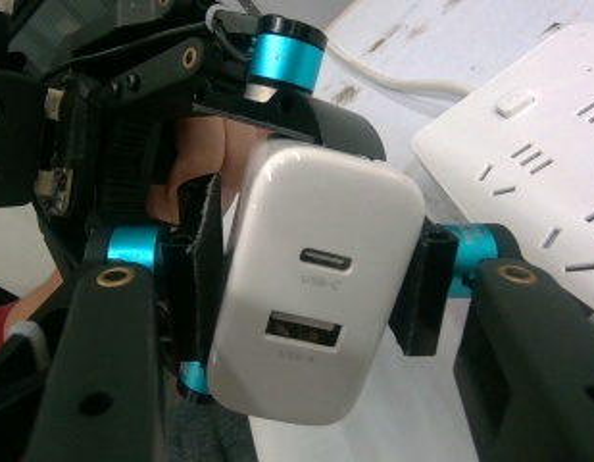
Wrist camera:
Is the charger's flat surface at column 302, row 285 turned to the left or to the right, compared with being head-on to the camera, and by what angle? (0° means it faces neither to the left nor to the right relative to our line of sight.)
6 deg right.
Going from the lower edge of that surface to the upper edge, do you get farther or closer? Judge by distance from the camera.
Closer.
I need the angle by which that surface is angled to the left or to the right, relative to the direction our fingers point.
0 deg.
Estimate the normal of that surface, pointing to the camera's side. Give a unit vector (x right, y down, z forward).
x=0.09, y=0.24, z=-0.97
